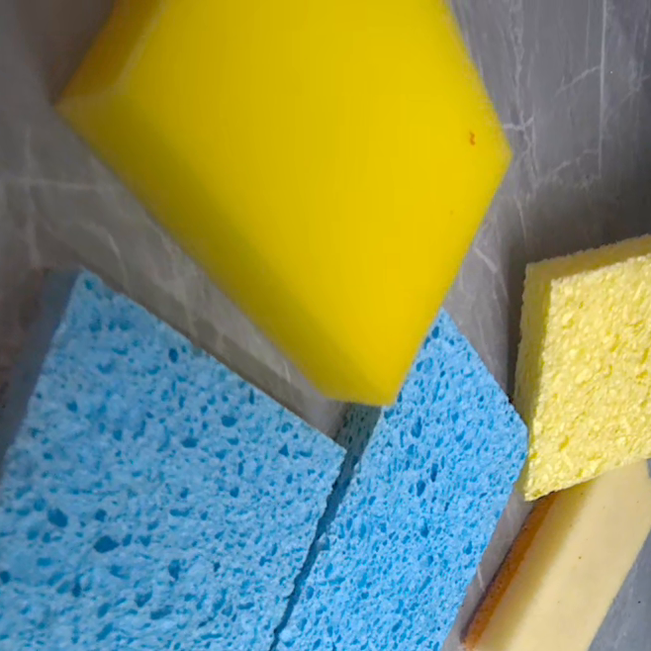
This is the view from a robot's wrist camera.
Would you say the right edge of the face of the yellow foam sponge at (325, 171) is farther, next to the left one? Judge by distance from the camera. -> yep
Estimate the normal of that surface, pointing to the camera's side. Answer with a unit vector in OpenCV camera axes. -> (0.66, 0.05, -0.75)
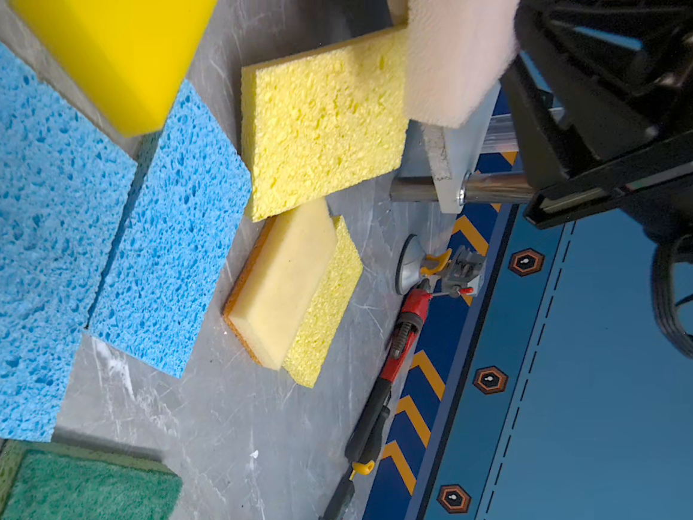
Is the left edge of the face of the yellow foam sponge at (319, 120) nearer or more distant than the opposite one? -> nearer
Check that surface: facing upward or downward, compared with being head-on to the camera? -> downward
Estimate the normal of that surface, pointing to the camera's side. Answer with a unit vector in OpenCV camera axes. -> (0.71, 0.40, -0.58)
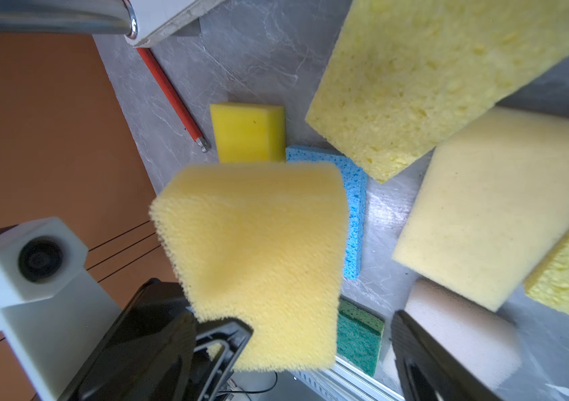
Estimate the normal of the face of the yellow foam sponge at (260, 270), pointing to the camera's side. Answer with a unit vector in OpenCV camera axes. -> (-0.06, 0.54, -0.84)
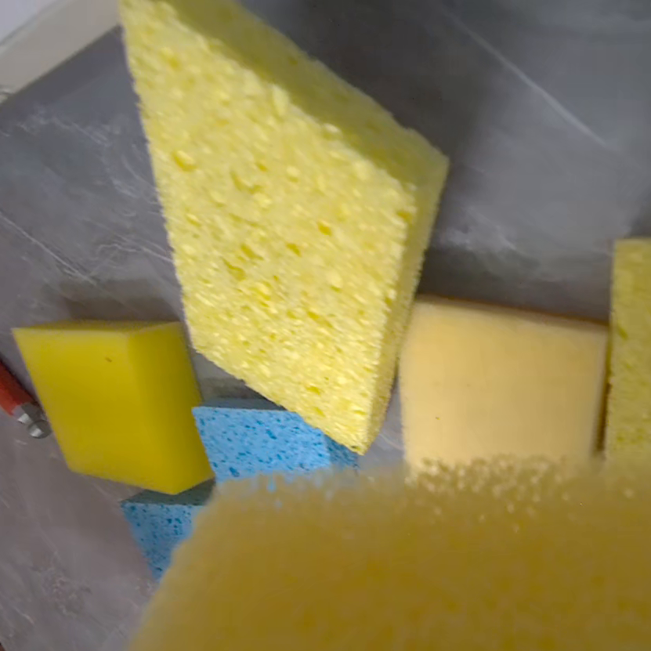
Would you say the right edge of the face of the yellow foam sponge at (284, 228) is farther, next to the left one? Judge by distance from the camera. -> nope
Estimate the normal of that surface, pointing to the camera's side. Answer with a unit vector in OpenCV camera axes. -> (-0.62, 0.58, -0.53)
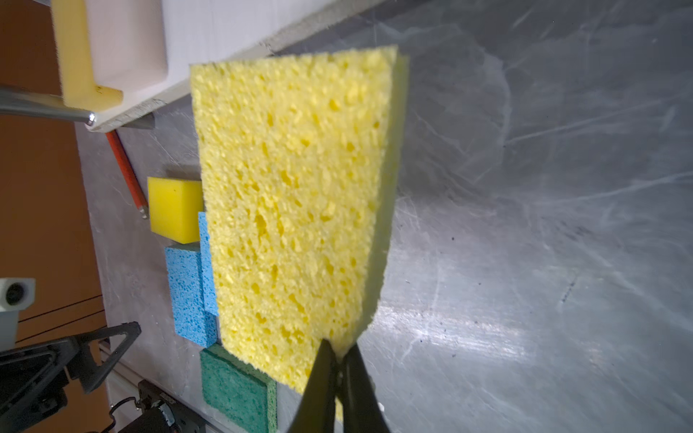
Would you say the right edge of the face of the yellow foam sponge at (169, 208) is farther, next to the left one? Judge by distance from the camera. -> nope
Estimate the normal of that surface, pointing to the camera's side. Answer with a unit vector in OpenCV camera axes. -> (-0.47, 0.12, -0.88)
